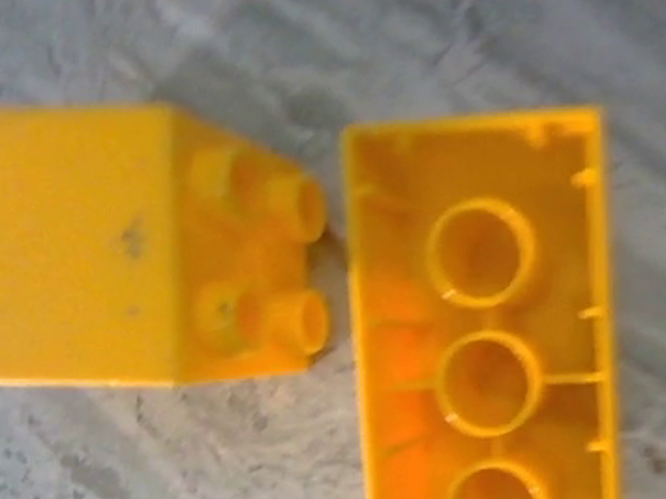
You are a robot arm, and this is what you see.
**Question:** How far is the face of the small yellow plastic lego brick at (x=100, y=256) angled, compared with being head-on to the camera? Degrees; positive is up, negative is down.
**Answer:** 6

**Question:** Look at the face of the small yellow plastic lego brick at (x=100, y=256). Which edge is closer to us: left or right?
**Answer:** Right.

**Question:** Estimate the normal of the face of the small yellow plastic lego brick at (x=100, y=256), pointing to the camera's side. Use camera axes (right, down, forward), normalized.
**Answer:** (-0.39, -0.11, -0.91)

